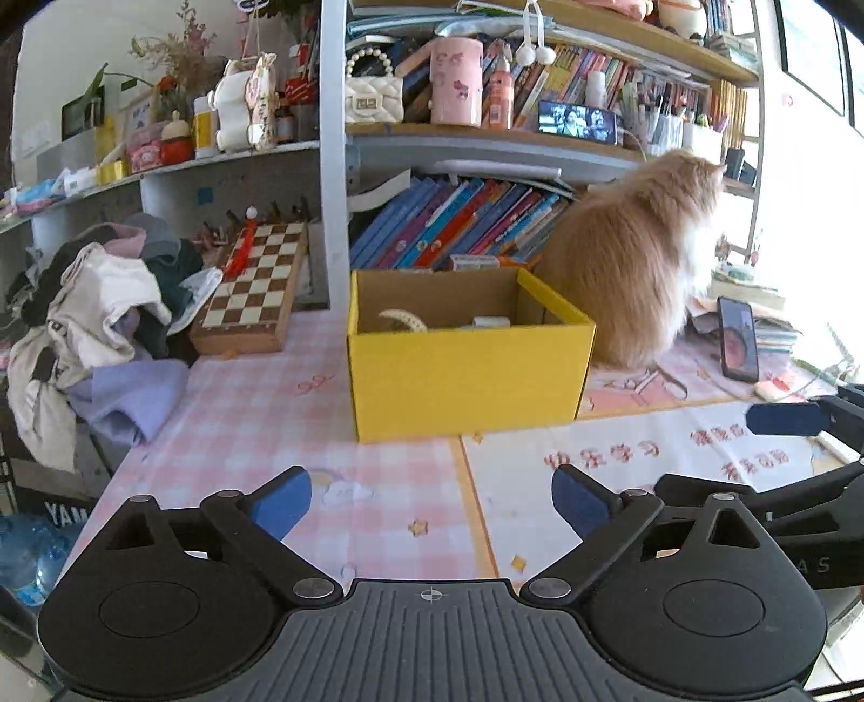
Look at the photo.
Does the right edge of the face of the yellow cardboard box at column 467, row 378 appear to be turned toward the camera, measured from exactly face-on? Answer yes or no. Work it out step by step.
Normal (right, down, forward): [0.16, 0.46, -0.88]
Result: no
